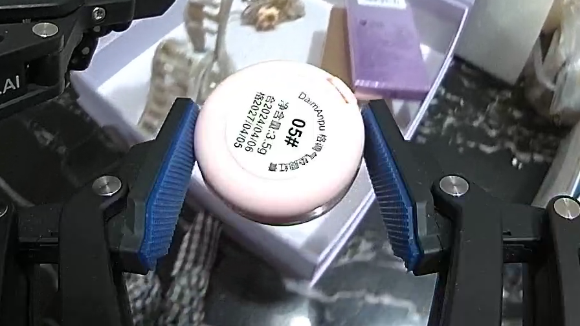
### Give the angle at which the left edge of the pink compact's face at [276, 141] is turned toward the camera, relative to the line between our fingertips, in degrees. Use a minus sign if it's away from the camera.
-3

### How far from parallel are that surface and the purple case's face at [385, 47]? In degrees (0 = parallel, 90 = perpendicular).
12 degrees

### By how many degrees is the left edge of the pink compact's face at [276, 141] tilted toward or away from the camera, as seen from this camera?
Away from the camera by 4 degrees

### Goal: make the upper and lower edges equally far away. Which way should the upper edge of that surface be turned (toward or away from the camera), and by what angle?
Turn it toward the camera by 21 degrees

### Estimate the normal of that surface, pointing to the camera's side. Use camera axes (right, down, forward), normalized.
(-0.04, -0.30, -0.95)

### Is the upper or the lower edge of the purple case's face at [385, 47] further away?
The upper edge

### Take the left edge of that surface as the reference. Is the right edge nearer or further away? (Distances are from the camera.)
Further away

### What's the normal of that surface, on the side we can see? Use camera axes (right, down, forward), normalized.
(0.10, -0.44, -0.89)

